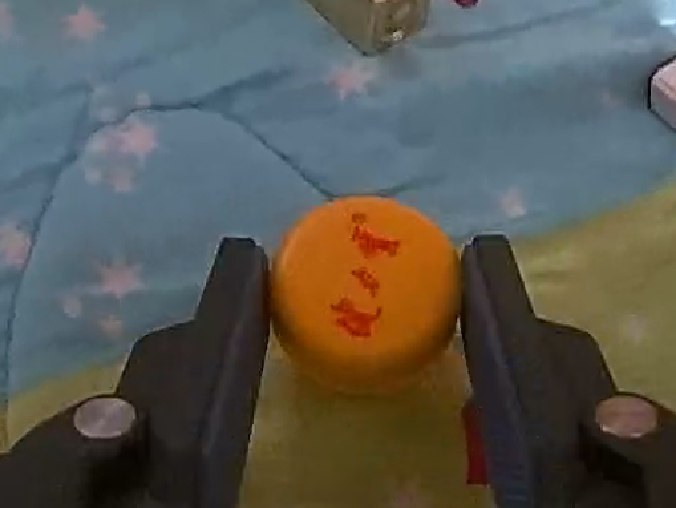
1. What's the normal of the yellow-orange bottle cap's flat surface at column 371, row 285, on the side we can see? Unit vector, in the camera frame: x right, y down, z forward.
[0.04, -0.42, -0.91]
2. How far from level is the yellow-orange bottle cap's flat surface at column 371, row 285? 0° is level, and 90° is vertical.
3°.
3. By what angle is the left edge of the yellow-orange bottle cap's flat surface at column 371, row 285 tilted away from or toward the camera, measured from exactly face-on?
5° toward.
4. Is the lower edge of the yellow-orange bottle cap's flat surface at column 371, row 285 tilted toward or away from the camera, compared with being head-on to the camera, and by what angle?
23° toward.
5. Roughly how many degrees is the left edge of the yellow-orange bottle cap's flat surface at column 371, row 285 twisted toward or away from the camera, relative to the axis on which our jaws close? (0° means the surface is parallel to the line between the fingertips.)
3° toward.
